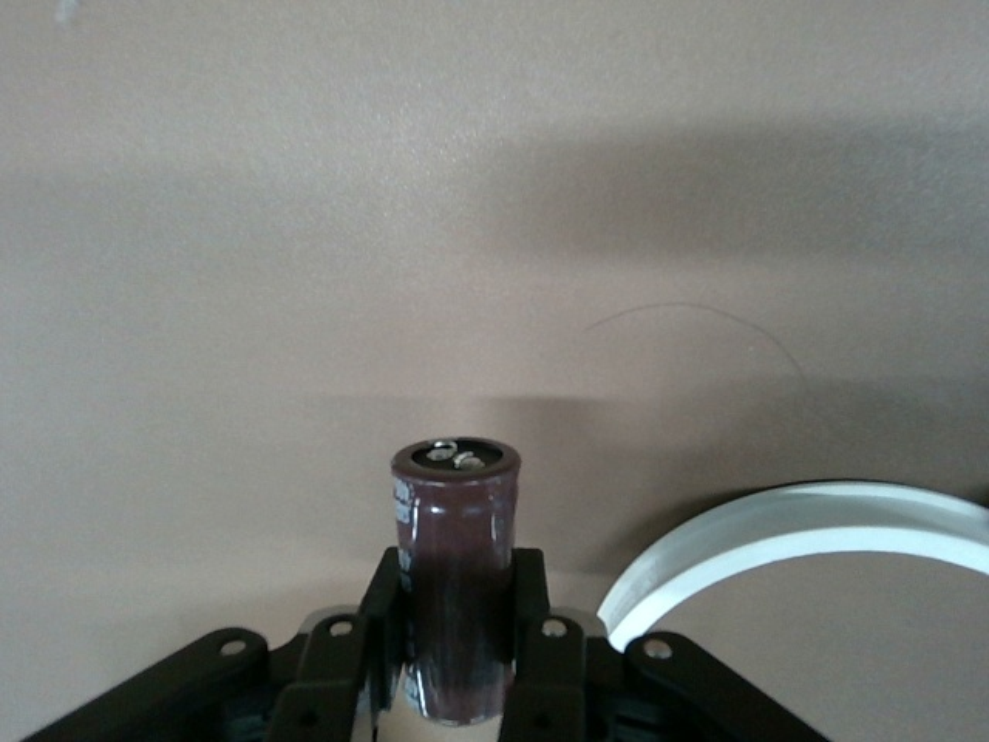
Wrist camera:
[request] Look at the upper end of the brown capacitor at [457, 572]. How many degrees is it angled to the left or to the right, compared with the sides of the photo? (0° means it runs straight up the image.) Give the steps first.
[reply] Ends: upper [453, 438]; lower [462, 724]
Result: Left by 2 degrees
